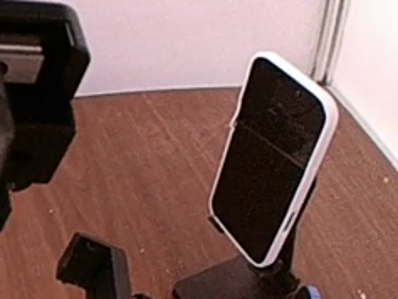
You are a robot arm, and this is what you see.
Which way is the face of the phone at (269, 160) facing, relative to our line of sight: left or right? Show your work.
Normal (right, down, forward): (-0.76, 0.15, -0.63)
Result: Left.

